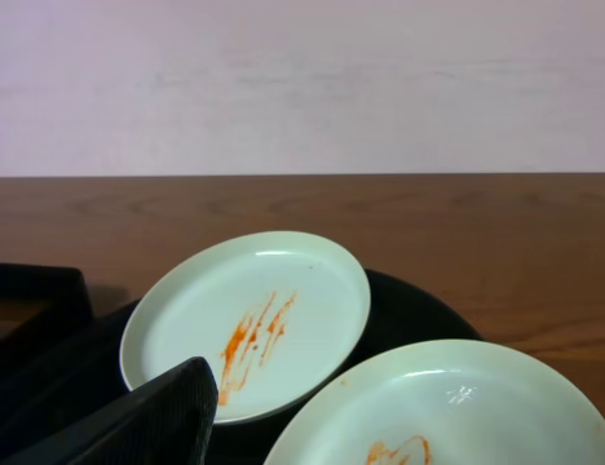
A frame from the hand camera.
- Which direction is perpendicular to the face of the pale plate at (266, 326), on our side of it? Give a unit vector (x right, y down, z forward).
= [-0.22, -0.78, -0.59]
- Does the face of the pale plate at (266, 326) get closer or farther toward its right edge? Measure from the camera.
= closer
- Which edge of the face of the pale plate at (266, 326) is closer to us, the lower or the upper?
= lower
